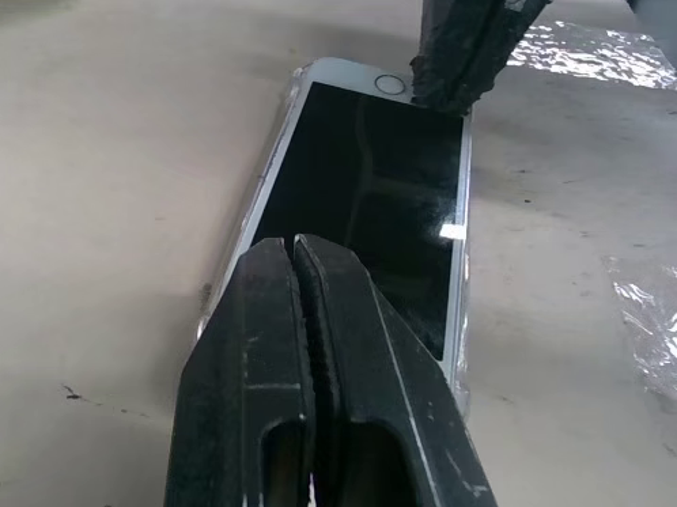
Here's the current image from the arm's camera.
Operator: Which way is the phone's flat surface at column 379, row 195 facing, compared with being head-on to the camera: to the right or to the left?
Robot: right
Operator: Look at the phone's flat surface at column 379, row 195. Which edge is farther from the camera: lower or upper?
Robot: upper
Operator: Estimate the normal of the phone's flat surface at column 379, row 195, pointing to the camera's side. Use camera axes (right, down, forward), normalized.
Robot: (0.21, -0.58, -0.79)
